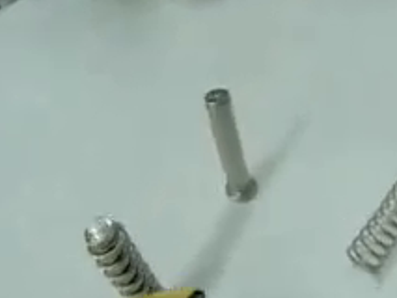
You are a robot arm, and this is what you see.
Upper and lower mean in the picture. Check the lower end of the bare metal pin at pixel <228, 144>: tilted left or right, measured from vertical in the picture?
Right.
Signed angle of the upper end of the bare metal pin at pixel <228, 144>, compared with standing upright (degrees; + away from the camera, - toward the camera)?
-1
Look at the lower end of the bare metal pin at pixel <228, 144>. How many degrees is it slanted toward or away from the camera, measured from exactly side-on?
39° away from the camera.
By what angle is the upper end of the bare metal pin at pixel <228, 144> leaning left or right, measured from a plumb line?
1° right.
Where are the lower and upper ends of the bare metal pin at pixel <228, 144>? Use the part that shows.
<244, 199> and <215, 88>
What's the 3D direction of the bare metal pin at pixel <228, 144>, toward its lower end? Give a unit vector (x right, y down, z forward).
(0.25, 0.76, 0.60)
